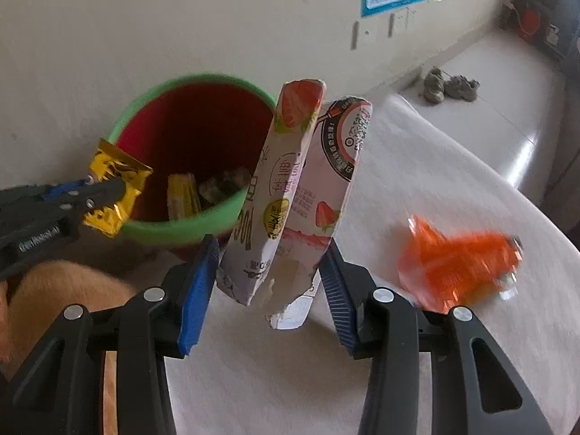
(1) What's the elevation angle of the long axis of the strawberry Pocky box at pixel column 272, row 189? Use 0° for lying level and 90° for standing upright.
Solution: 33 degrees
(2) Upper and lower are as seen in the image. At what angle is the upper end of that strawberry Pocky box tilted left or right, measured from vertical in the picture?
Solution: right by 20 degrees
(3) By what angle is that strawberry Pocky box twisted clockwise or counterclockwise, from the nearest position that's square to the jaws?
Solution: clockwise by 20 degrees
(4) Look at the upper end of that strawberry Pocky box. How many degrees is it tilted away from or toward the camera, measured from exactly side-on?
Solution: toward by 8 degrees
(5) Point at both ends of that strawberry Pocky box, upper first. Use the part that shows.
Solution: column 311, row 77 and column 232, row 300
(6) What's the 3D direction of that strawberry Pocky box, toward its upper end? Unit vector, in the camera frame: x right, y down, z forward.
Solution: (0.34, -0.92, -0.19)
